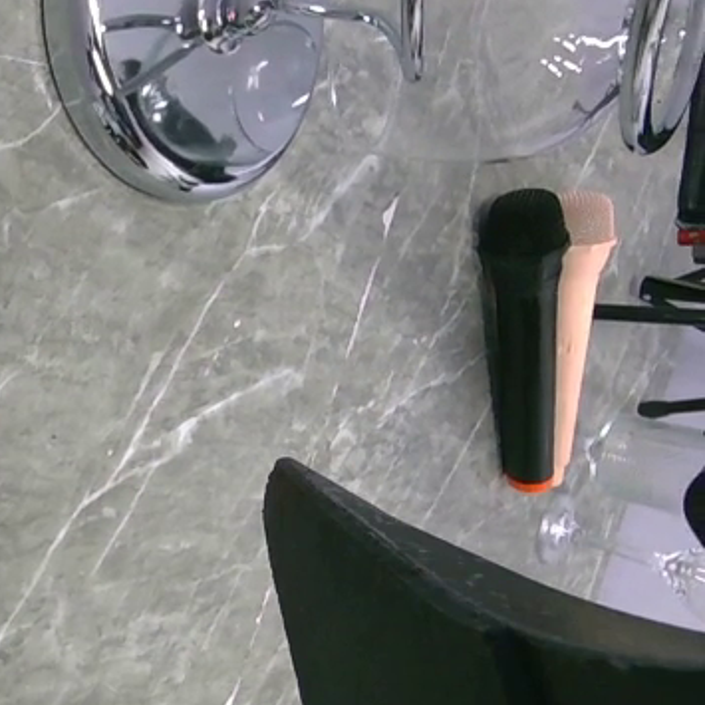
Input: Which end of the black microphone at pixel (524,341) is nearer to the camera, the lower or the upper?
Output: the upper end
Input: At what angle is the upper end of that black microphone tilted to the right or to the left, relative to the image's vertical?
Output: 0 deg
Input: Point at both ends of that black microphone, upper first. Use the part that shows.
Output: (524,190) and (523,491)
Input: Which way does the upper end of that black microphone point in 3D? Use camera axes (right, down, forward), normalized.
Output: x=-0.12, y=-0.79, z=-0.60
